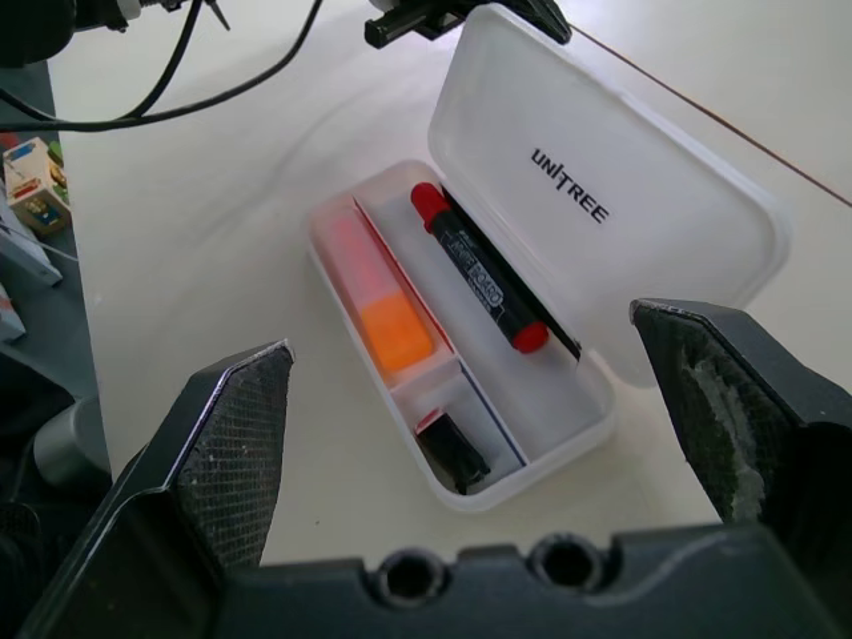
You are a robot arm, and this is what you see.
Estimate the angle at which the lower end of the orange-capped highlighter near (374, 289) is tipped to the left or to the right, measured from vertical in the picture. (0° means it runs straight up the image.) right by 27 deg
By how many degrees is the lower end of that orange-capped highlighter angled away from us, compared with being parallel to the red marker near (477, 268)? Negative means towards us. -2
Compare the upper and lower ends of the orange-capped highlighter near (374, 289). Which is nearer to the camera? lower
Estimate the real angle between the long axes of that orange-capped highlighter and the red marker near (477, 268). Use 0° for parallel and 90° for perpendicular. 3 deg
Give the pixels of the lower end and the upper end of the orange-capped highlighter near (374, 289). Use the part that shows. (412, 364) and (334, 213)
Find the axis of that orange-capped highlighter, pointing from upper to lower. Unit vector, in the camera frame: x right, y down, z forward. (0.41, 0.72, -0.56)
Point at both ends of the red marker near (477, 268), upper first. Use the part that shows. (416, 186) and (537, 350)
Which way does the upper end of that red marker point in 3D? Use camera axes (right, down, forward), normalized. (-0.44, -0.73, 0.53)
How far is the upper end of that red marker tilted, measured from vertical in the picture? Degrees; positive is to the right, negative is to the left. -36
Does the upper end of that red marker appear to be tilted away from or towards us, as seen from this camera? away
